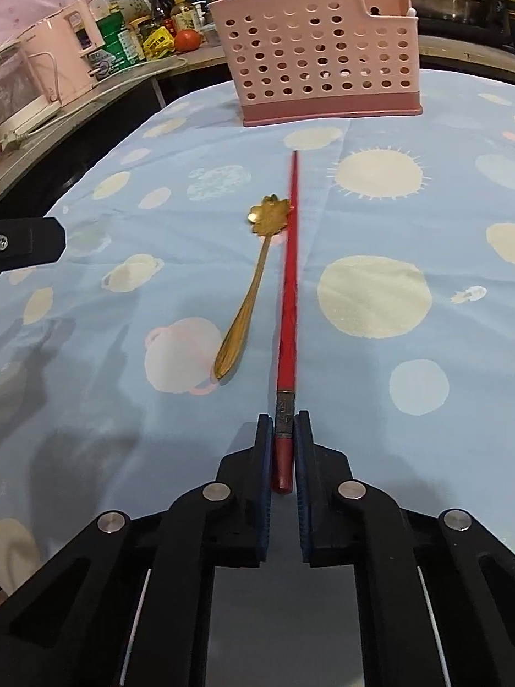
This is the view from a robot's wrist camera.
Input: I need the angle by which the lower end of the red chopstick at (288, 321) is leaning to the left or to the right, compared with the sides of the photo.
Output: 2 deg to the left.
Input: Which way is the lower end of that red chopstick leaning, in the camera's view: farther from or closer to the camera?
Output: Closer to the camera.
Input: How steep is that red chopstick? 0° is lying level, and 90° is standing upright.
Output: 1 deg.
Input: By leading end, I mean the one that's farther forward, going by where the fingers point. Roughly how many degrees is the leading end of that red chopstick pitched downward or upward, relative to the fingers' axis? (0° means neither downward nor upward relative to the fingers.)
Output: 42 deg upward.
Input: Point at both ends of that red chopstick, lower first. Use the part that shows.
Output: (281, 493) and (295, 151)
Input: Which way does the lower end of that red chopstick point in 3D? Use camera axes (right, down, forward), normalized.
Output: [-0.08, 0.84, -0.54]
